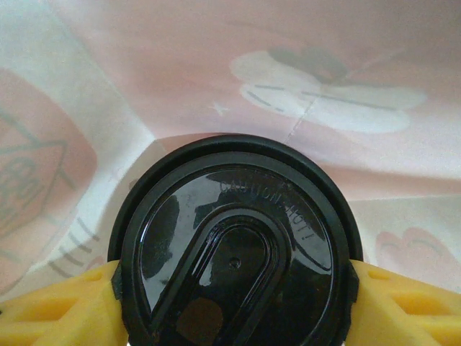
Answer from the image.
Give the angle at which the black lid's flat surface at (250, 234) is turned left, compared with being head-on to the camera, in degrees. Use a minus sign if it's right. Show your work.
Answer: Normal (right, down, forward): (0.03, -0.24, -0.97)
Result: -5
